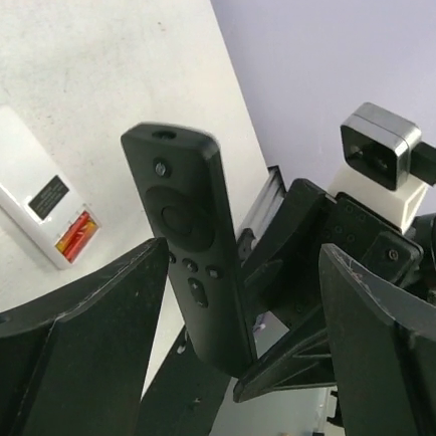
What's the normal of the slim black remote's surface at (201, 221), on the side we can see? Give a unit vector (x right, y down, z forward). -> (-0.43, 0.65, -0.63)
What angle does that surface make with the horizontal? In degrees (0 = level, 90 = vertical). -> 82°
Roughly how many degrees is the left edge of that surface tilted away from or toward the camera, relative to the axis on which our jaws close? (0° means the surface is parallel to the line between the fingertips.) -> away by 20°
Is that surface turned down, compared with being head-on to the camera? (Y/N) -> Y
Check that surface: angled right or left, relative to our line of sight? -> left
